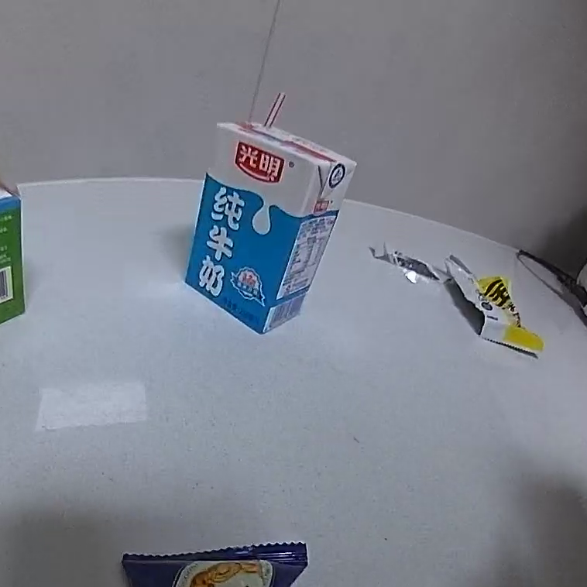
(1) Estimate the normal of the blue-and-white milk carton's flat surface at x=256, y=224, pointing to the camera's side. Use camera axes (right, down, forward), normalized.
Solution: (-0.56, 0.25, -0.79)
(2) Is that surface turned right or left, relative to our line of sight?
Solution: left
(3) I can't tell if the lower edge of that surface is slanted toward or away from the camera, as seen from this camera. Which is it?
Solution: away
